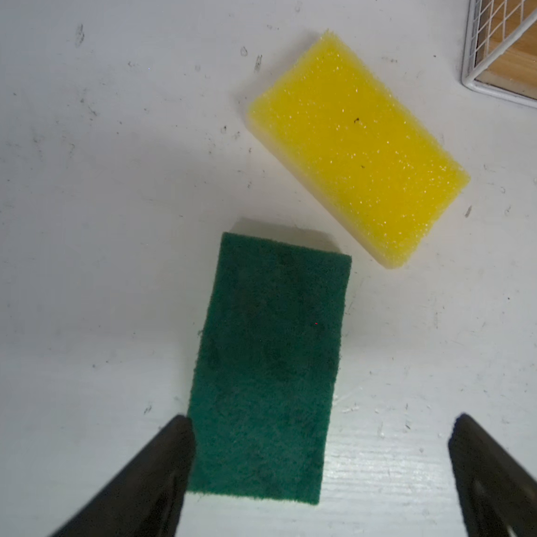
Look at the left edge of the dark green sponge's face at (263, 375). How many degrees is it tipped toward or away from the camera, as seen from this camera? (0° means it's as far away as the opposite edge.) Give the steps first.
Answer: Normal (right, down, forward): x=0.04, y=-0.04, z=-1.00
Result: Toward by 2 degrees.
